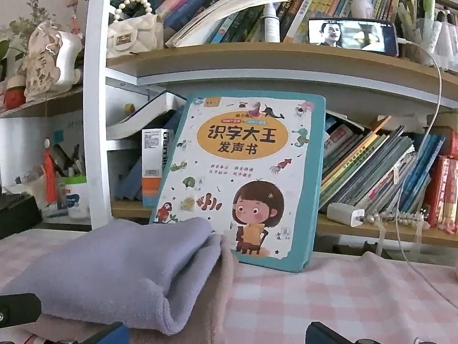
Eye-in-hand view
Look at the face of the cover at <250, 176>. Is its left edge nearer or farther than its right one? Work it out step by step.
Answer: Normal (right, down, forward): x=-0.27, y=-0.43, z=-0.86
Result: farther
